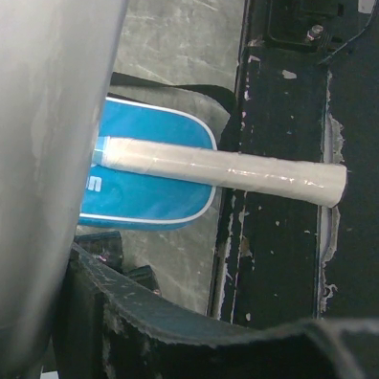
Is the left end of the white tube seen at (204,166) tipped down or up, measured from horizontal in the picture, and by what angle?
9° up

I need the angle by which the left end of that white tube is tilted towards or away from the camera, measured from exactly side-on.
11° towards

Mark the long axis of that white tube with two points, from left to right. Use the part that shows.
(95,149) and (344,189)

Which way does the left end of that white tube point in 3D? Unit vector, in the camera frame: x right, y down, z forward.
[-0.97, -0.19, -0.17]

